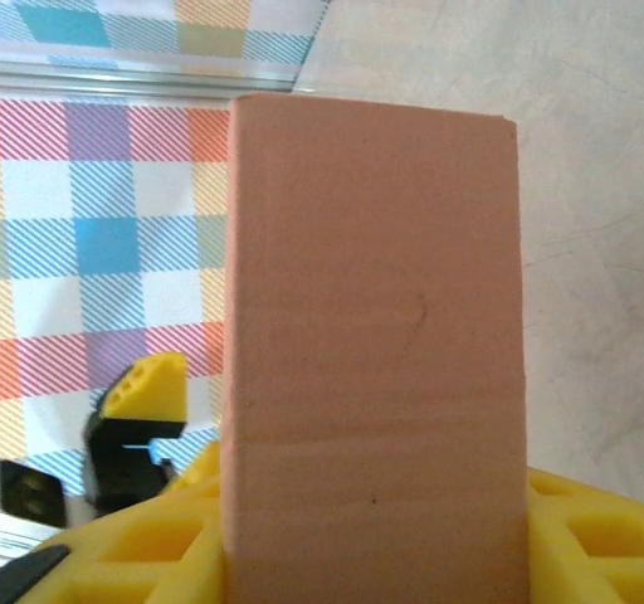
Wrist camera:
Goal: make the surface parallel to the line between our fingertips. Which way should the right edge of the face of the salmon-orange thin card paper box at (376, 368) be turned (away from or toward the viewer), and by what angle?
turn it toward the viewer by 11 degrees

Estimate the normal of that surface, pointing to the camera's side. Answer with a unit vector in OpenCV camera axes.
[0.06, -0.07, -1.00]

